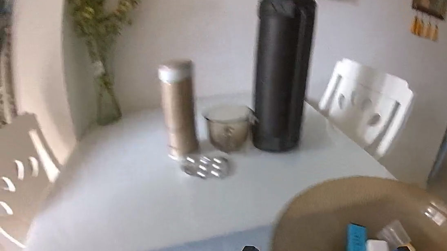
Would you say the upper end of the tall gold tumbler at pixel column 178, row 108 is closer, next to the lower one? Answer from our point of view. Yes.
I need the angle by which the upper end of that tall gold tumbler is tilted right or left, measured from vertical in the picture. Left by 6 degrees.
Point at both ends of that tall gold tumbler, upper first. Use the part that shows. column 175, row 60 and column 185, row 156
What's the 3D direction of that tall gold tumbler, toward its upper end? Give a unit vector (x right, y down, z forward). (-0.07, -0.92, -0.39)
